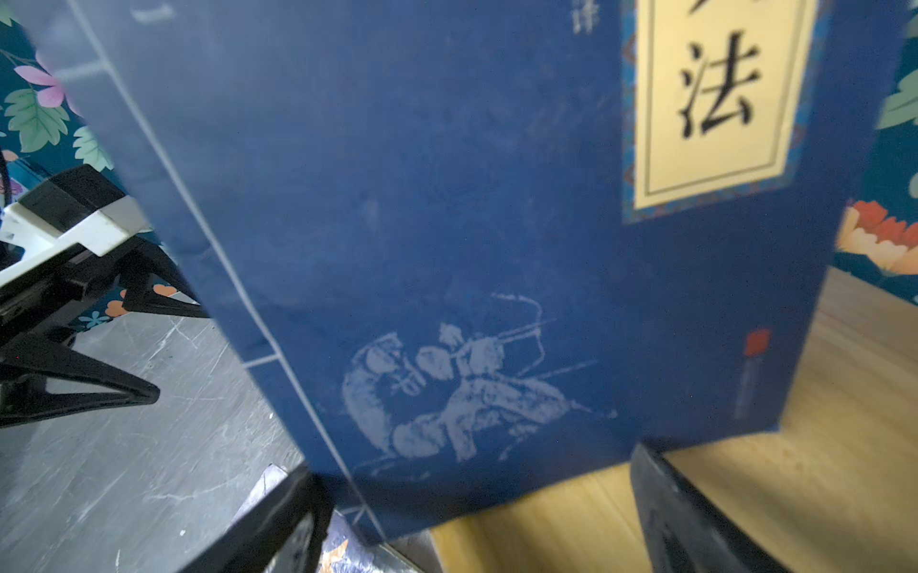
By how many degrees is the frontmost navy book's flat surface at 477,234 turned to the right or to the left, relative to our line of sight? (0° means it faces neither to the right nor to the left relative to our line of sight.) 7 degrees right
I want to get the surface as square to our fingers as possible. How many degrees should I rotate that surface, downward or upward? turn it 1 degree down
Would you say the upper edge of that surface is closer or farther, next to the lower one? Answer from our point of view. closer
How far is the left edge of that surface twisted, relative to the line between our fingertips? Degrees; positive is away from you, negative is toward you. -7
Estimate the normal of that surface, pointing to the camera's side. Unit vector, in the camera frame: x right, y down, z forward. [0.07, 0.45, -0.89]
